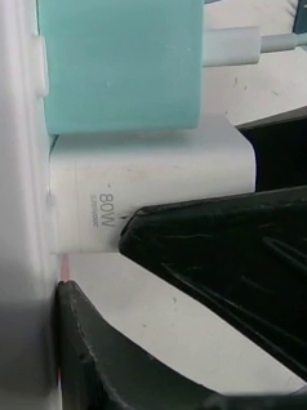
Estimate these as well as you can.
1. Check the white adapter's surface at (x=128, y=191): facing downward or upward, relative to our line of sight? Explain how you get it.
Normal (right, down, forward): (0.22, 0.27, -0.94)
Result: downward
